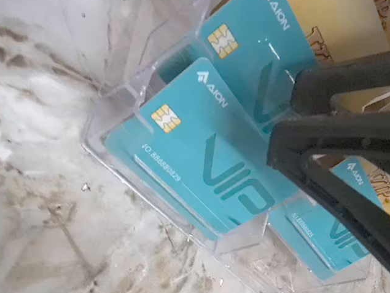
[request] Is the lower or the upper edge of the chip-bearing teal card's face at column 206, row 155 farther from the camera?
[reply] lower
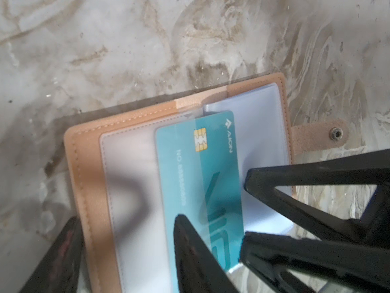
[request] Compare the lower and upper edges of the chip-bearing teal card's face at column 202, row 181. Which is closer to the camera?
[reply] upper
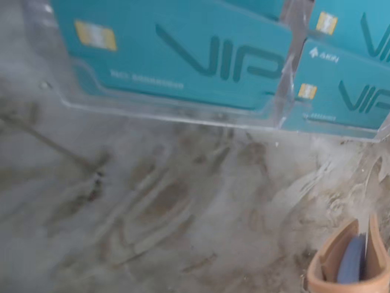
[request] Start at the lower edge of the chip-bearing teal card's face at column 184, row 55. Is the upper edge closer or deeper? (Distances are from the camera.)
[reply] closer
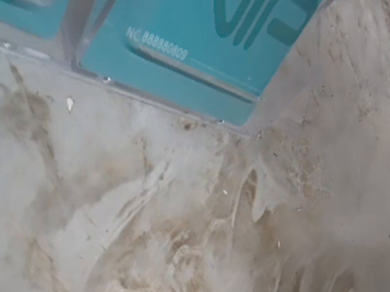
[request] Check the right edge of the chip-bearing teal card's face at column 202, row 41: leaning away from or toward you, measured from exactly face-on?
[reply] away
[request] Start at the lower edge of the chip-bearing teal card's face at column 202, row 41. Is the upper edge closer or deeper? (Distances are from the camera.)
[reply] closer
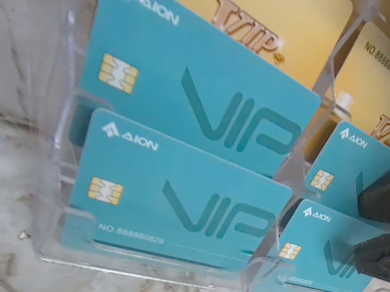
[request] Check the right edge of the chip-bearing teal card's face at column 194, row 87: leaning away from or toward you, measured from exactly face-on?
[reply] away
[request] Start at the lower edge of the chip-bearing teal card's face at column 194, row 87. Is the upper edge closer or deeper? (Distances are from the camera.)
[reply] closer
